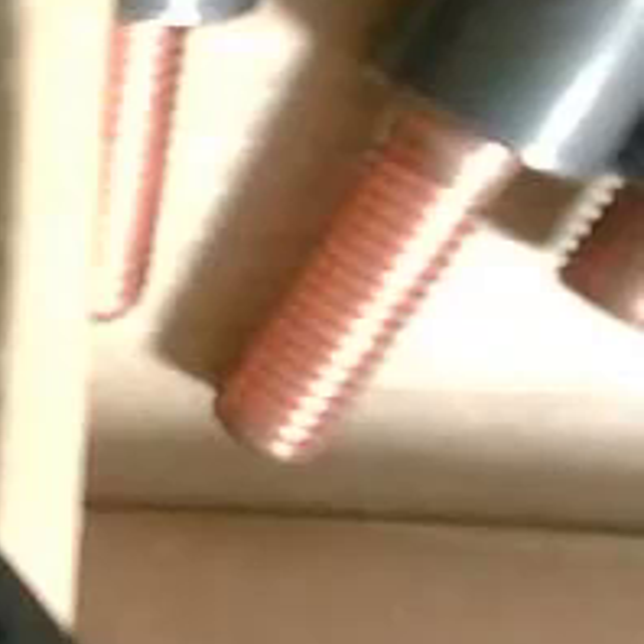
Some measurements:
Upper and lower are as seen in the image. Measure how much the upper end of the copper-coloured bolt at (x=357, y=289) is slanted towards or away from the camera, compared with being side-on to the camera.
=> 17 degrees towards
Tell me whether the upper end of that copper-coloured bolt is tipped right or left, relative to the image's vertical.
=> right
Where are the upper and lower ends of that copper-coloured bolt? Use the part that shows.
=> (x=468, y=128) and (x=250, y=446)
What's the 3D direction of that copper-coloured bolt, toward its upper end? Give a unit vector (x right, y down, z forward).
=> [0.52, -0.80, -0.31]
